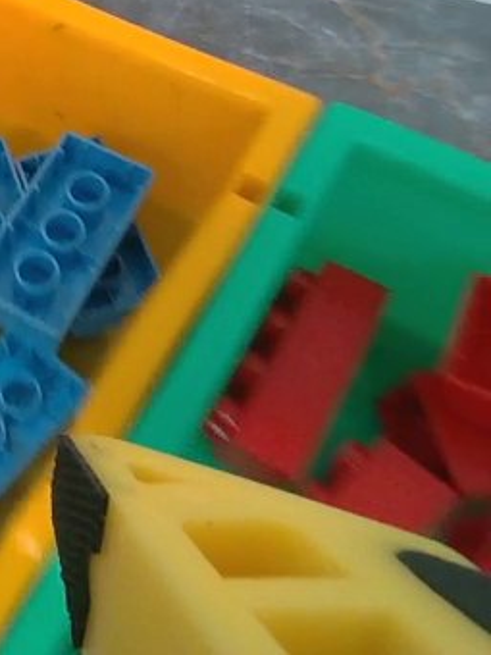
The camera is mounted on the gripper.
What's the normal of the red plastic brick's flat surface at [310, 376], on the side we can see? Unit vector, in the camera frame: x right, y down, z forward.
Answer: x=0.16, y=-0.32, z=-0.93
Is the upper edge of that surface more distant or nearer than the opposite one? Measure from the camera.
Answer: More distant
